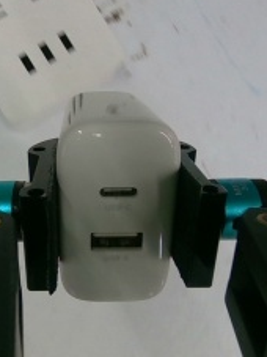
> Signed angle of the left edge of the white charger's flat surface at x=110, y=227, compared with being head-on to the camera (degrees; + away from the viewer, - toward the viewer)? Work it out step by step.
Normal (right, down, forward): x=0.15, y=0.31, z=-0.94
Result: -6
